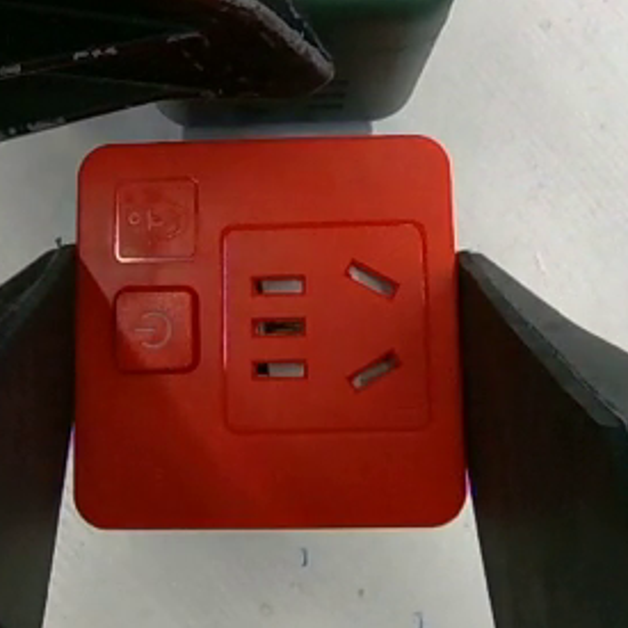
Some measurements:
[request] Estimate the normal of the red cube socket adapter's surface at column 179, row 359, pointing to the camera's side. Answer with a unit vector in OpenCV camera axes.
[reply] x=0.01, y=-0.02, z=-1.00
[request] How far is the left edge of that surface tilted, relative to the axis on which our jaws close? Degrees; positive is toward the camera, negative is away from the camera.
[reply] -2
